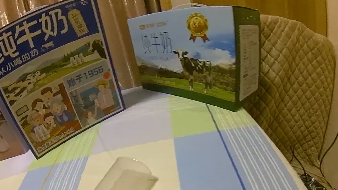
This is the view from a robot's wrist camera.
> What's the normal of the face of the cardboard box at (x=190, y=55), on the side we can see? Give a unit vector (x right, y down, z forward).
[-0.68, 0.35, -0.65]
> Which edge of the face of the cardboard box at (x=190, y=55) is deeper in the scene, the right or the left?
The left edge
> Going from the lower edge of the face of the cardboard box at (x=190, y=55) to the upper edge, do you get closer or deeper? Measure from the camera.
Closer
